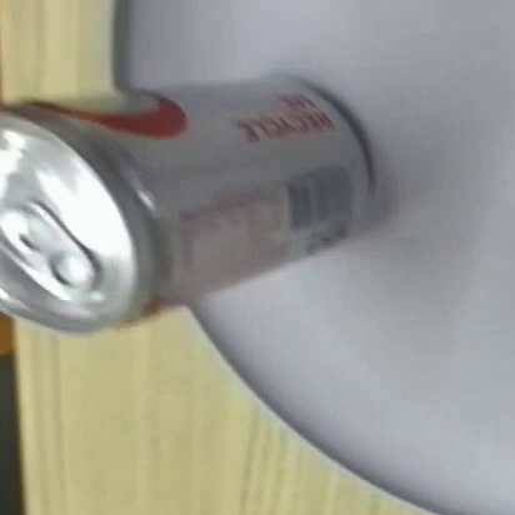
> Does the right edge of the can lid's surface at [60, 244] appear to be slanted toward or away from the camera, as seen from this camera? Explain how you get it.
Normal (right, down, forward): [-0.47, 0.27, -0.84]
Result: toward the camera
